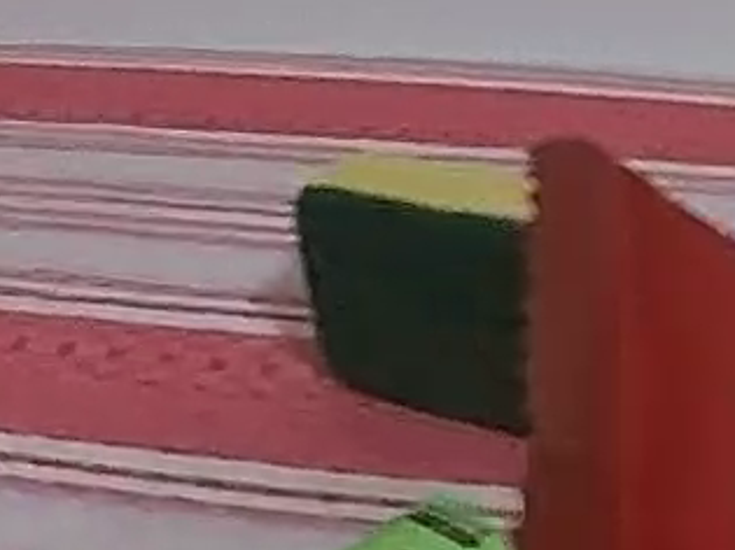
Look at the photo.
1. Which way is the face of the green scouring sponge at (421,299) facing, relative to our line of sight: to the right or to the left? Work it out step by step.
Normal (right, down, forward): (-0.50, 0.46, -0.74)
Result: Left
